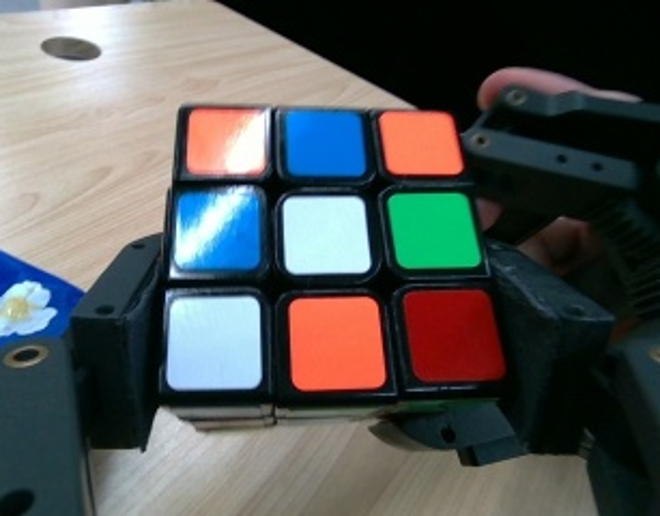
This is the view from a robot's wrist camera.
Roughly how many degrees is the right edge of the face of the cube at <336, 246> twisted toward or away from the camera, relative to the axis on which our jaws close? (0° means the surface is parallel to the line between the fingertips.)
1 degree away

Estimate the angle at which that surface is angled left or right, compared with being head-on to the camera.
10 degrees right

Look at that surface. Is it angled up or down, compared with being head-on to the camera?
up

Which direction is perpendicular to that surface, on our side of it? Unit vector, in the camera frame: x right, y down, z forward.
[0.14, -0.36, -0.92]

